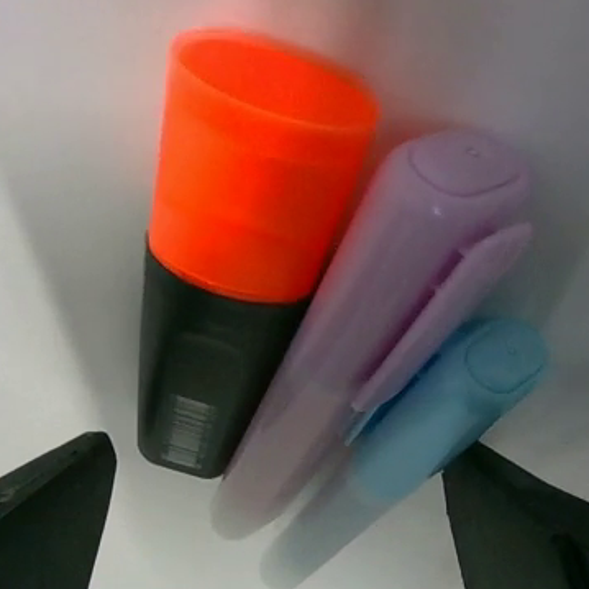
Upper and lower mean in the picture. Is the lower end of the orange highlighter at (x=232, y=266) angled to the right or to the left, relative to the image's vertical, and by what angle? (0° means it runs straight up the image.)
15° left

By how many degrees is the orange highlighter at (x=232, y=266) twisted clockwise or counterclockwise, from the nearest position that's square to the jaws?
16° CW

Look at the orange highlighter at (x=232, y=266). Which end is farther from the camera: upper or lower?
Lower

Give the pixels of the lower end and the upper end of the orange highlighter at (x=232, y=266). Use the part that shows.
(x=178, y=472) and (x=291, y=44)

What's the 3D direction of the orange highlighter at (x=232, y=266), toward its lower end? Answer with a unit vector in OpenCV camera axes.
[-0.27, 0.69, 0.67]

